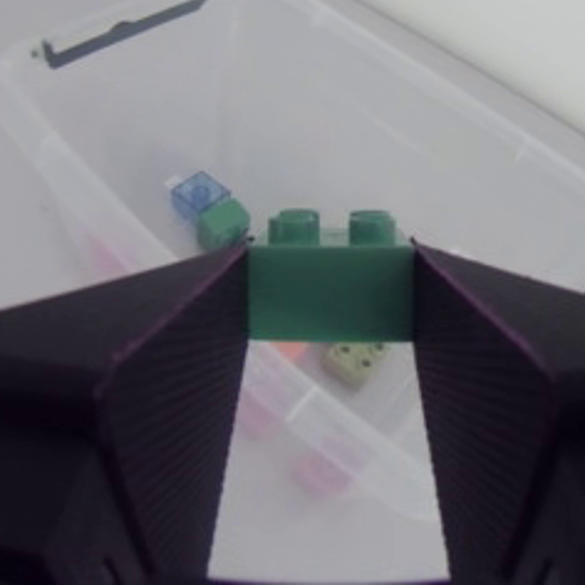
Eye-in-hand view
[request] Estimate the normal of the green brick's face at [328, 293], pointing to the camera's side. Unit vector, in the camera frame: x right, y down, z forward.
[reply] x=-0.10, y=0.31, z=-0.95
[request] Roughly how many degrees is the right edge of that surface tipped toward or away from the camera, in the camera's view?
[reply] toward the camera by 2°
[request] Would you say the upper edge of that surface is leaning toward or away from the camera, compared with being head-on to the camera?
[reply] toward the camera
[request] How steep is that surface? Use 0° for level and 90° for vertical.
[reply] 51°
